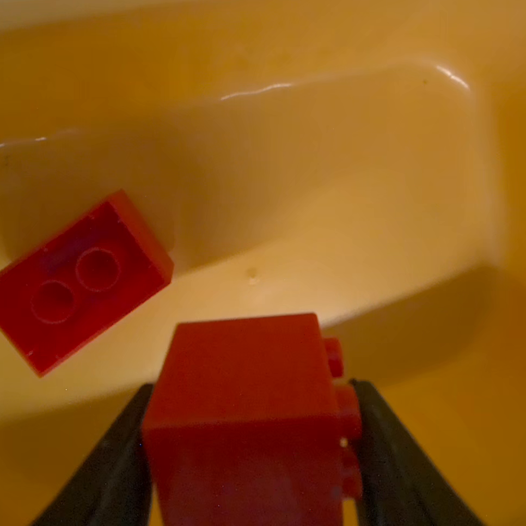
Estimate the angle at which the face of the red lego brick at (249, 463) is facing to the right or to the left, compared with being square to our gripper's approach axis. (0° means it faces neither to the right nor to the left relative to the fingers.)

To the right by 2°.

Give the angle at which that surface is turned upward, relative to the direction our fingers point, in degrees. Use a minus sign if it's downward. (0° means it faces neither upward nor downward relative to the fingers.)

15

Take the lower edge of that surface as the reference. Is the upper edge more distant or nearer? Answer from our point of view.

Nearer.

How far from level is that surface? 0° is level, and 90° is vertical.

9°.

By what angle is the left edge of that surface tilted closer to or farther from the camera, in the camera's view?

Closer to the camera by 2°.

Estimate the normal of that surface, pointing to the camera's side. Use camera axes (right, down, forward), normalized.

x=0.05, y=0.37, z=-0.93

